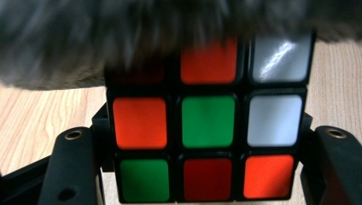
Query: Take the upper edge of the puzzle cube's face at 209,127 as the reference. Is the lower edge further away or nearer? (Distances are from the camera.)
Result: further away
